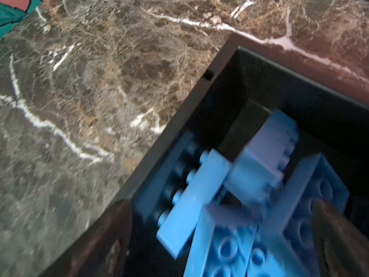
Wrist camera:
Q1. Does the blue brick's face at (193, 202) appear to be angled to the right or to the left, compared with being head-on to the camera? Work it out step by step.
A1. Normal (right, down, forward): (-0.37, -0.24, -0.90)
Result: To the left.

